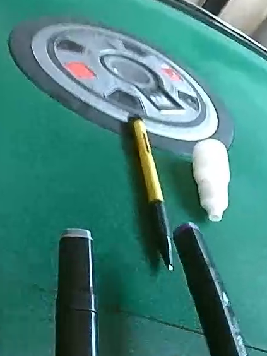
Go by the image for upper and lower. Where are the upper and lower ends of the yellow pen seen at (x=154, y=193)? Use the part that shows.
(x=136, y=118) and (x=170, y=270)

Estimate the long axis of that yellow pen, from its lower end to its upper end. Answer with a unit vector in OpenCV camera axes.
[-0.13, -0.72, 0.68]

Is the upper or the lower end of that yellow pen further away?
the upper end

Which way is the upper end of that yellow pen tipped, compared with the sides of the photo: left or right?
left

